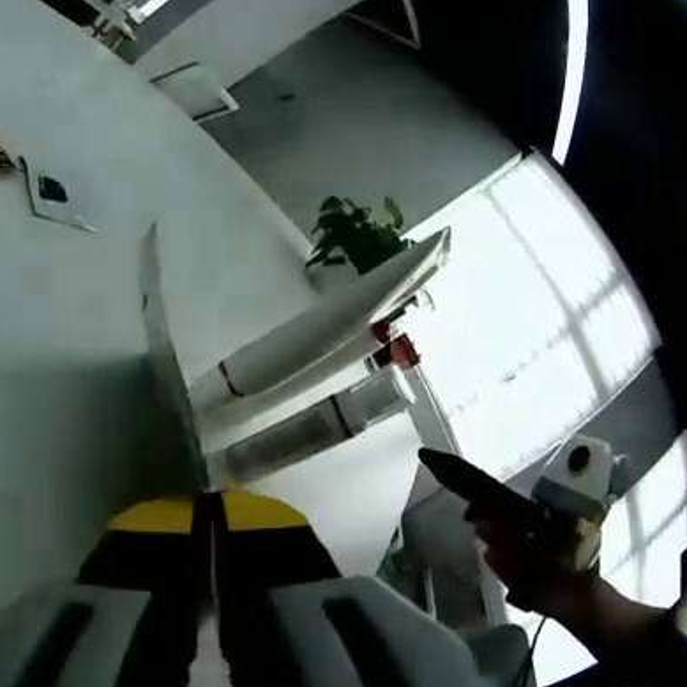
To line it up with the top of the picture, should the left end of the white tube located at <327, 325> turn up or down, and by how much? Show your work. Ends: left <192, 403>; right <455, 240>
Result: turn it up by 32 deg
